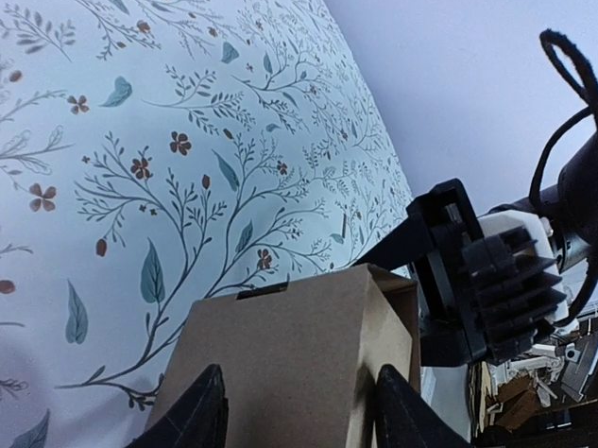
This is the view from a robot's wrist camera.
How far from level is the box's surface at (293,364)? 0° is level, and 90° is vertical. 88°
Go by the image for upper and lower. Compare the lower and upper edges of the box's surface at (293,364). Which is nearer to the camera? Lower
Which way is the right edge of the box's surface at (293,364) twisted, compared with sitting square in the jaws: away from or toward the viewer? Toward
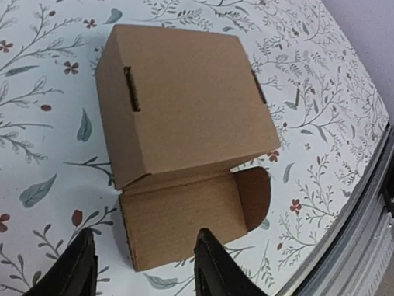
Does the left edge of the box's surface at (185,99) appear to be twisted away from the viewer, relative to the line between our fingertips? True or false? False
